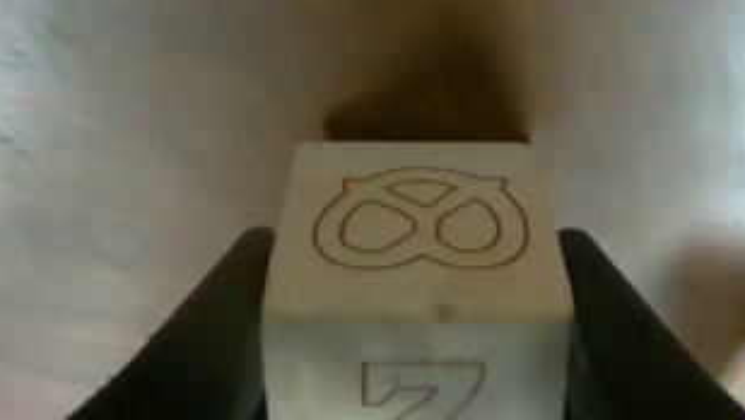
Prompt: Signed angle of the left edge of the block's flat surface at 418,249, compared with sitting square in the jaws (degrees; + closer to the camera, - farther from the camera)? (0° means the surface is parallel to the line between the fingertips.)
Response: 0

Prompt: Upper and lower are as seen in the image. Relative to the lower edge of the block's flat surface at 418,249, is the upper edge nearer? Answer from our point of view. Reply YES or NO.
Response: NO

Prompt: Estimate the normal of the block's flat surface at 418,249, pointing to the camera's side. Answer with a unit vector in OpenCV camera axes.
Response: [-0.01, -0.80, -0.60]

